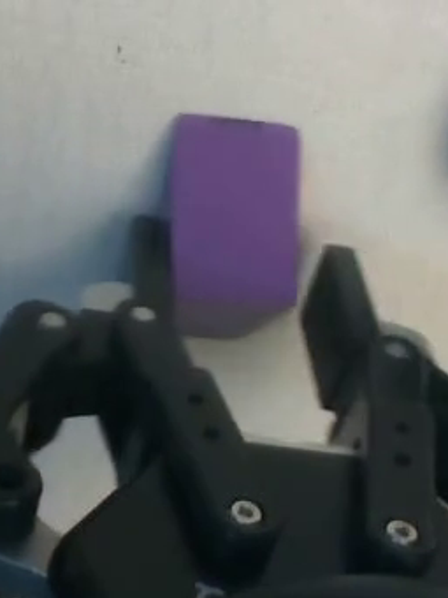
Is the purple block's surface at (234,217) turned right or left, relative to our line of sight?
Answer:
Right
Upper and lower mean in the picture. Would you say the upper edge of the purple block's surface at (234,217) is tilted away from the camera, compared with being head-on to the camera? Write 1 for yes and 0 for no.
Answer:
1
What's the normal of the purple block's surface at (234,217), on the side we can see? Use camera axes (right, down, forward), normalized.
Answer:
[0.27, -0.09, -0.96]
